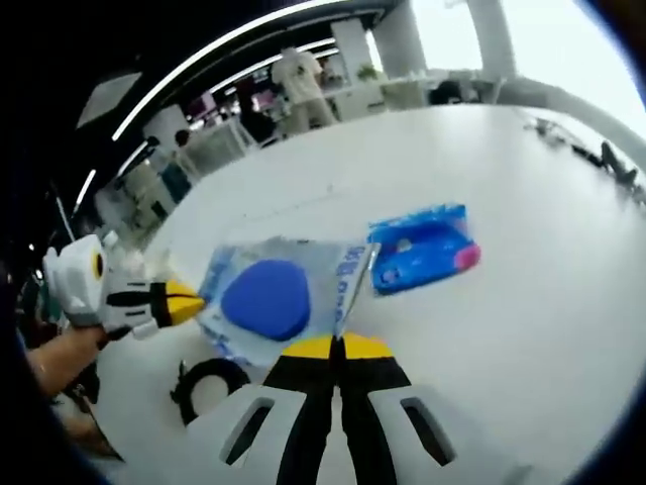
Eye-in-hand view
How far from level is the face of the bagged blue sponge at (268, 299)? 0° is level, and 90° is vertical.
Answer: 10 deg.
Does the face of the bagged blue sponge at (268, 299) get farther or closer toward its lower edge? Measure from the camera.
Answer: Closer.
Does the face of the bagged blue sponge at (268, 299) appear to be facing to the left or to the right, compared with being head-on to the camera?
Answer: Left.
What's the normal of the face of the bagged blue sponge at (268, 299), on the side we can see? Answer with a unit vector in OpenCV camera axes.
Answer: (-0.44, -0.59, -0.68)
